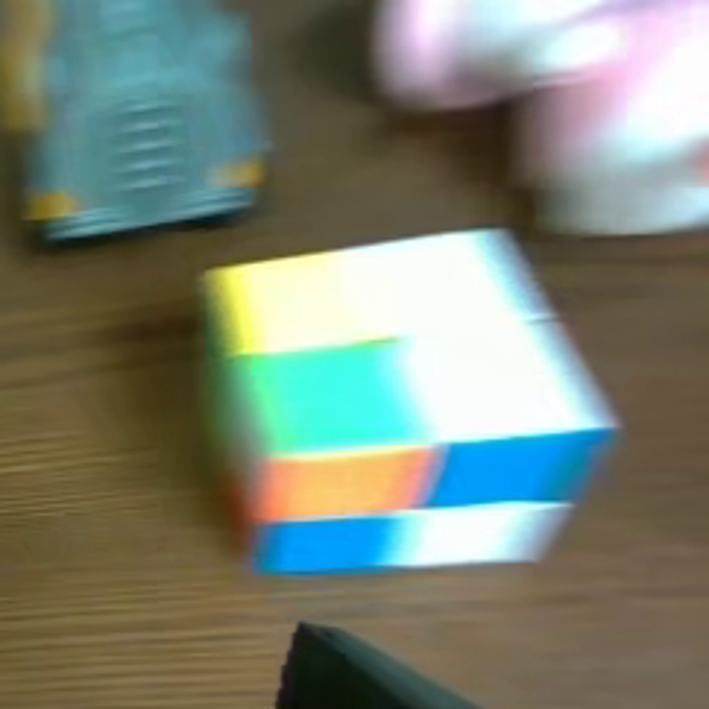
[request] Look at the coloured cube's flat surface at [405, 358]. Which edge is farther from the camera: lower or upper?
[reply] upper
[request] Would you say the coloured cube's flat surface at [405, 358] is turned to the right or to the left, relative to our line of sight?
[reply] right
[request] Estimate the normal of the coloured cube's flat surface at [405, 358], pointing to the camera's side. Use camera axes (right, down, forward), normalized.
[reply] x=0.13, y=-0.61, z=-0.79
